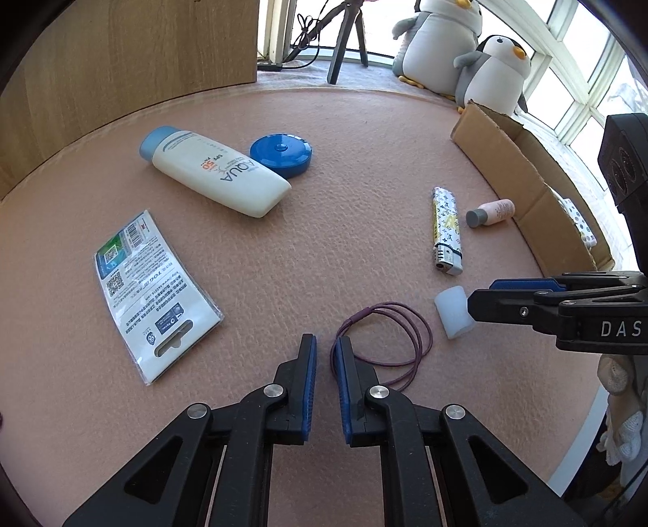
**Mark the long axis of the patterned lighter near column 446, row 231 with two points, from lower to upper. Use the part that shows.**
column 447, row 275 and column 443, row 186

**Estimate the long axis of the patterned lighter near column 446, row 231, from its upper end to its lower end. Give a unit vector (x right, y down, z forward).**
(-0.25, 0.83, -0.49)

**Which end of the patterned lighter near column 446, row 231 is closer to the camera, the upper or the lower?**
lower

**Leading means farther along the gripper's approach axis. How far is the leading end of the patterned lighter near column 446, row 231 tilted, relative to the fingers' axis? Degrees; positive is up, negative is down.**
47

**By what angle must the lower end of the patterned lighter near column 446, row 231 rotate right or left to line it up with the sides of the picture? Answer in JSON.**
{"turn": "left", "degrees": 3}

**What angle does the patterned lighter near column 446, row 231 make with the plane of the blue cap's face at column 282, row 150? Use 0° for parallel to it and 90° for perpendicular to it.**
0°

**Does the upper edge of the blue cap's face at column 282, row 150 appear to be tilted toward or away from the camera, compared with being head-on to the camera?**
away

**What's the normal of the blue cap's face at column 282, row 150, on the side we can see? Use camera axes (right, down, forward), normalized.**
(0.16, -0.47, -0.87)

